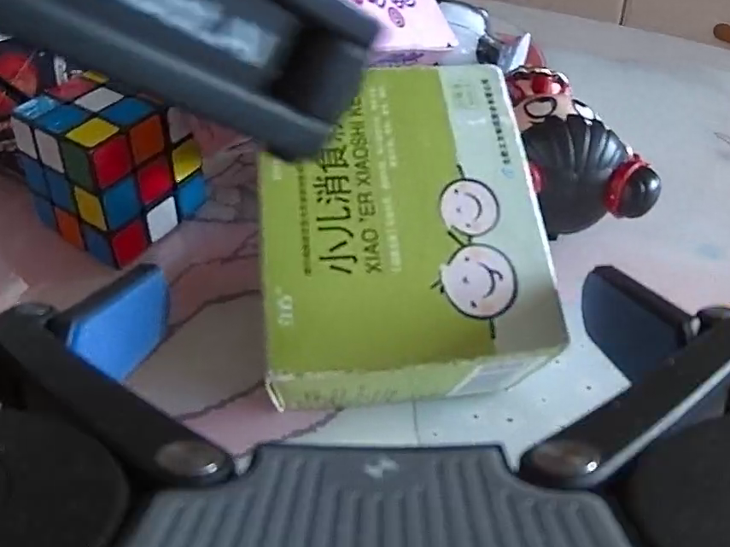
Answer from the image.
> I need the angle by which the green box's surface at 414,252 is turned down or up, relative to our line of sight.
Up by 22 degrees.
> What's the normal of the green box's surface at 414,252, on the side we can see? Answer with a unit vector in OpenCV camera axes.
(0.02, -0.34, -0.94)
